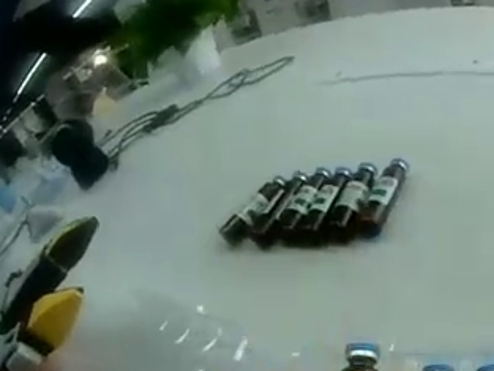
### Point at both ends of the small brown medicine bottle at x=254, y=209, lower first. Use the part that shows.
x=225, y=240 and x=284, y=179

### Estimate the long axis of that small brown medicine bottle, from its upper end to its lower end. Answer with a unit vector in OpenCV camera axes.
[-0.70, 0.67, -0.25]

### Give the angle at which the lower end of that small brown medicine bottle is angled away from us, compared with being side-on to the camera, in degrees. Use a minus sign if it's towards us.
-13

